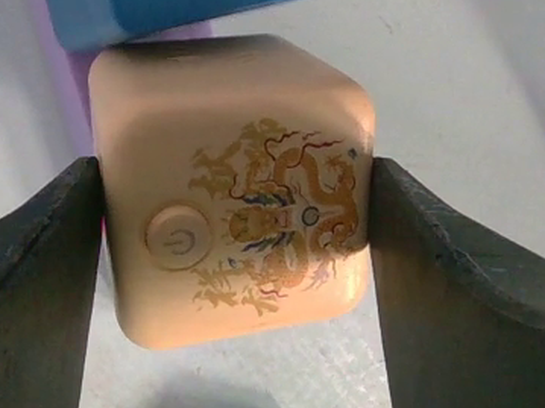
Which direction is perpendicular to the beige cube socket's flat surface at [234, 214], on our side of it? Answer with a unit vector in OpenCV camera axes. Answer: [0.28, 0.20, -0.94]
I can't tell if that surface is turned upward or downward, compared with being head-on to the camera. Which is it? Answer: down
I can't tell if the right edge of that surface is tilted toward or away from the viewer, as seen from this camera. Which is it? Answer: away
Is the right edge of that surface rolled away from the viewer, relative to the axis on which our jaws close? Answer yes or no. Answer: yes
